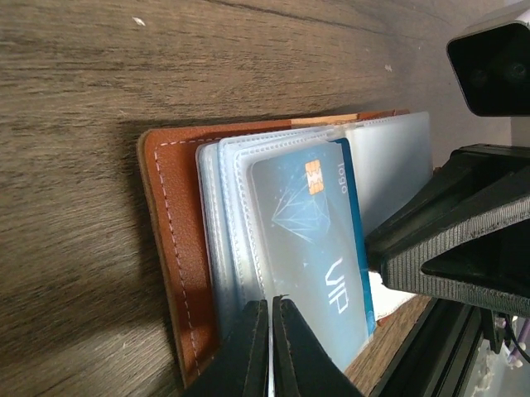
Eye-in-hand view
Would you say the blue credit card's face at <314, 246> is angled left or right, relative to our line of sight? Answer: right
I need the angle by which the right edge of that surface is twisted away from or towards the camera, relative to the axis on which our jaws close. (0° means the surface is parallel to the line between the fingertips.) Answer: 42° away
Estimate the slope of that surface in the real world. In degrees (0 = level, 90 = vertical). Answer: 5°
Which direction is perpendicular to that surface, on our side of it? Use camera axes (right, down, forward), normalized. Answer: (0.66, 0.03, -0.75)
